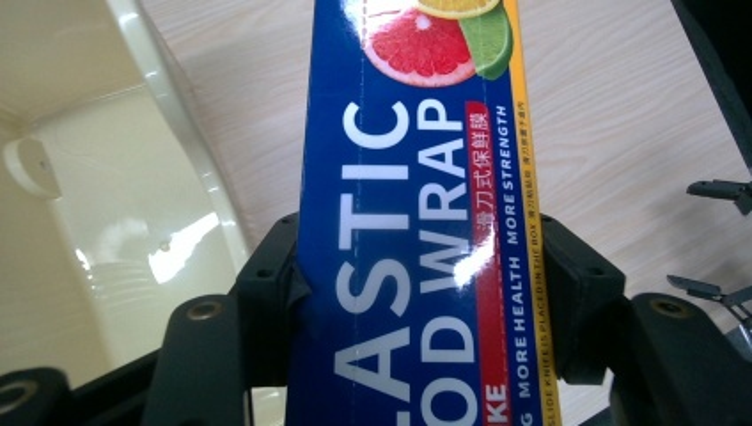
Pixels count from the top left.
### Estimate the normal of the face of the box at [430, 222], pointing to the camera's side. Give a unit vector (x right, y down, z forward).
[0.02, -0.26, -0.97]

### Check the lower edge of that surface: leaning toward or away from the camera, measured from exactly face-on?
toward the camera

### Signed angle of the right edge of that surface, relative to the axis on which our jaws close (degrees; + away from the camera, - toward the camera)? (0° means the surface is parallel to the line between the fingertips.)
1

